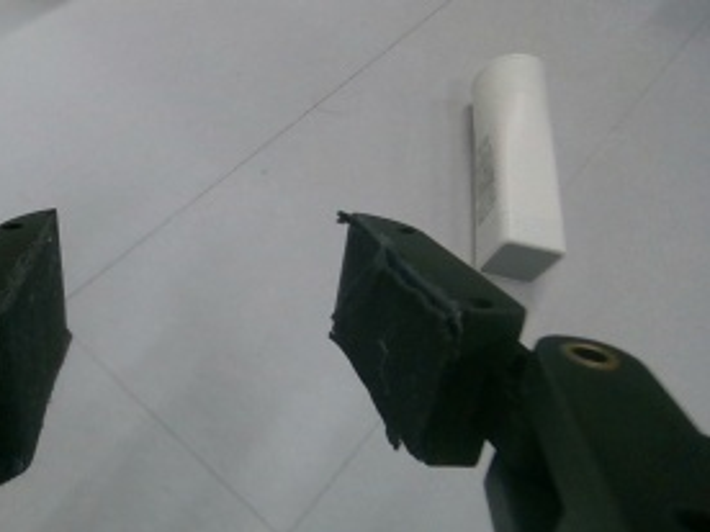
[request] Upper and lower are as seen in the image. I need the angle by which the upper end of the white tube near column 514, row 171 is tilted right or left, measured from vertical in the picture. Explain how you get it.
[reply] Ends: upper column 506, row 54; lower column 522, row 282
Result: 4 degrees left
